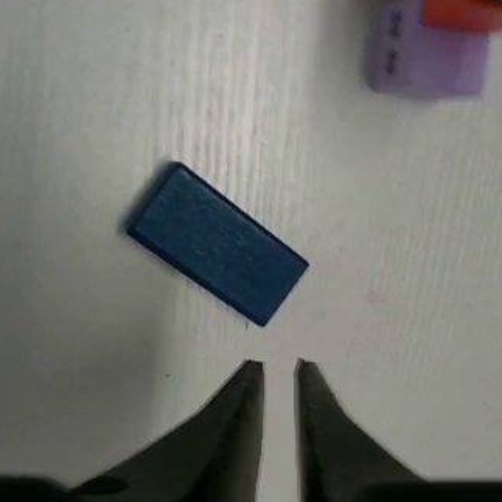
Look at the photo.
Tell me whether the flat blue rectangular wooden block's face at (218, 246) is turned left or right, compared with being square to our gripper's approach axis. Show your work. Normal (right, down, forward): x=0.24, y=0.14, z=-0.96
Fingers: x=0.07, y=-0.71, z=0.70
Result: right
